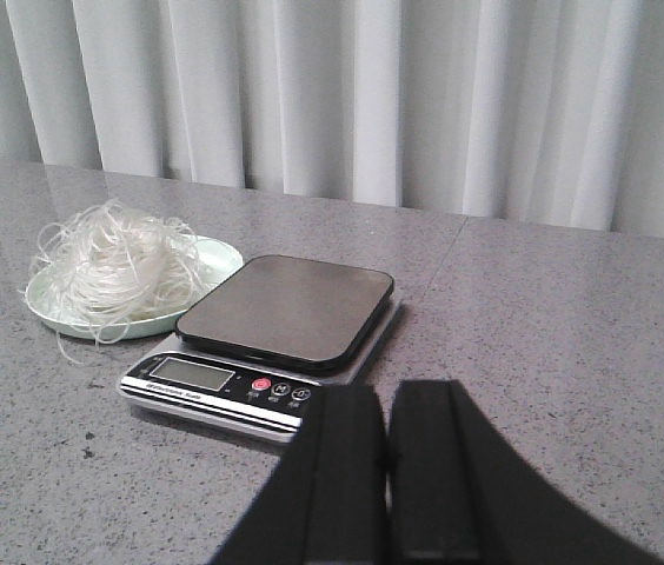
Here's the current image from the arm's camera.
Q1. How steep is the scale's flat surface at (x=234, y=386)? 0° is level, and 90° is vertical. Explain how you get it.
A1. Normal (right, down, forward): (-0.07, -0.83, -0.55)
Up: (-0.02, -0.89, -0.45)
Result: 7°

